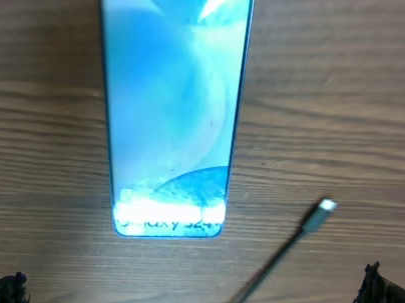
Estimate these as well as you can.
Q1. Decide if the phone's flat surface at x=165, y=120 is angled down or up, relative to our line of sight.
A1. Down.

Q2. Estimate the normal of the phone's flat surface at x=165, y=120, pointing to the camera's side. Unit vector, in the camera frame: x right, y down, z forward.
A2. [0.10, 0.41, -0.91]

